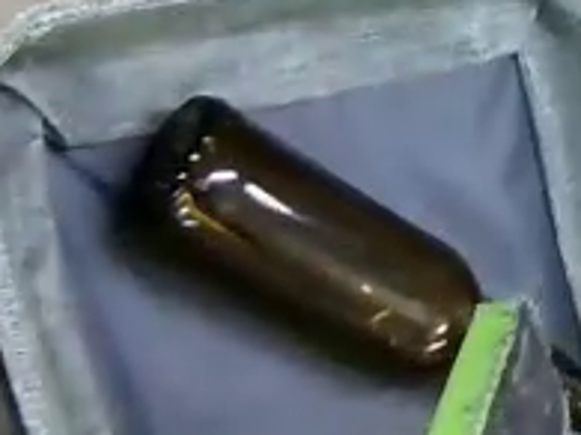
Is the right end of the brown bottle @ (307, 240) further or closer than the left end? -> Further.
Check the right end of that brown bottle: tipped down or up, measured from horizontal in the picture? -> Down.
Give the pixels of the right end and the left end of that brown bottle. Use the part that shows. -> (466, 330) and (152, 143)
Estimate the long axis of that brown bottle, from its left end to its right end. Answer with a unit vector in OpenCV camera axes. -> (0.80, 0.46, 0.38)
